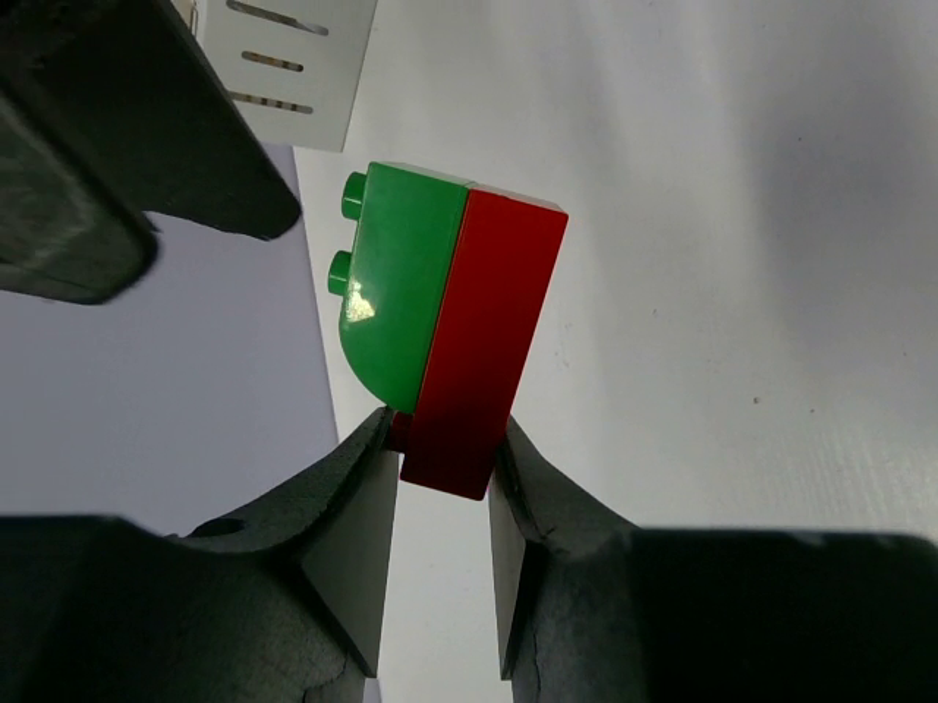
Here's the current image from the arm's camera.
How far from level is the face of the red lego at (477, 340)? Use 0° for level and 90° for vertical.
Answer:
48°
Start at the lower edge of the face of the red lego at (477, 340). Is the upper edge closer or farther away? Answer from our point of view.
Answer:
closer
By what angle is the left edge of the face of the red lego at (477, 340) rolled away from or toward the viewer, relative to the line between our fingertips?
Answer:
away from the viewer by 2°
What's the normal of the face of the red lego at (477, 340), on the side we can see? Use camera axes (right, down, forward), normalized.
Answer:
[-0.05, 0.29, -0.96]
